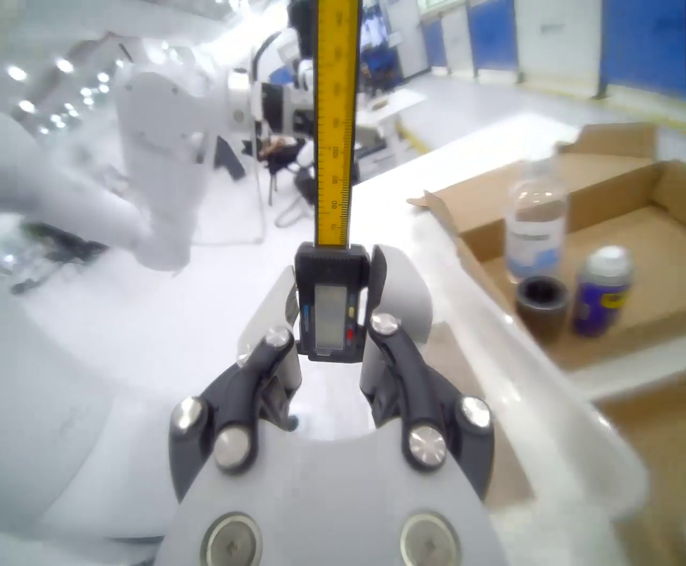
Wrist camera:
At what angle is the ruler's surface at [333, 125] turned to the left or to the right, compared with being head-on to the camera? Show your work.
Normal (right, down, forward): x=-0.04, y=0.50, z=-0.86
Result: Left by 4°

